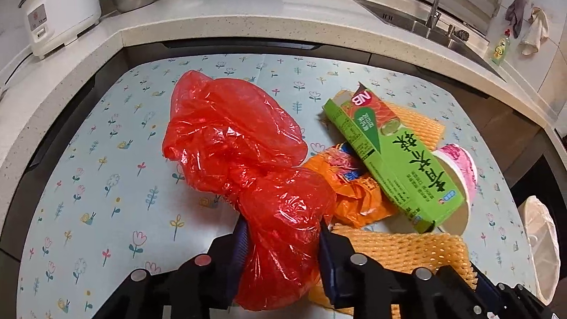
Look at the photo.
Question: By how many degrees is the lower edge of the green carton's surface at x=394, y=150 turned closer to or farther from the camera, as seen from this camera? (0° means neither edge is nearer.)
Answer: 23 degrees closer

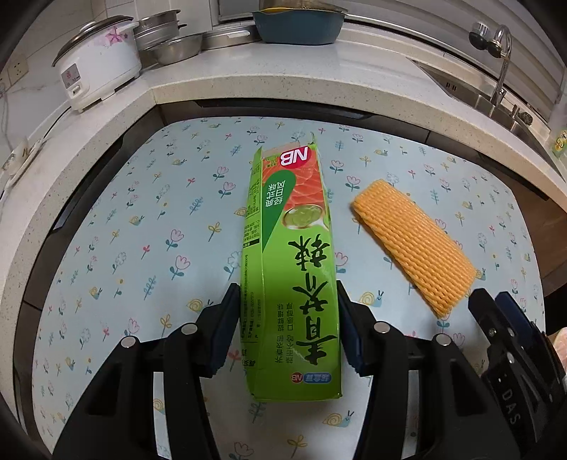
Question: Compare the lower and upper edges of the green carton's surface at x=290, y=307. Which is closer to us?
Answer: Lower

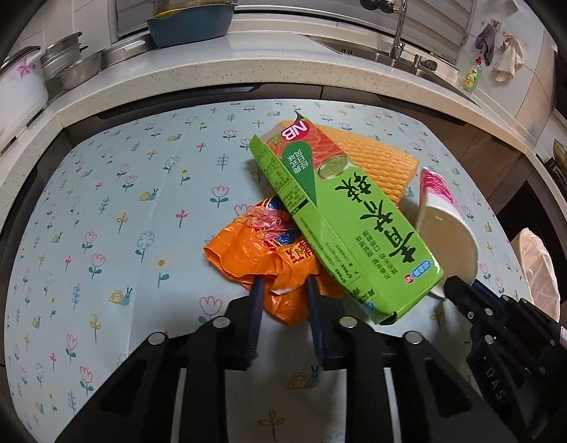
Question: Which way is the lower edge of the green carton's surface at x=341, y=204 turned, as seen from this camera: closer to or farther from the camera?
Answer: Closer

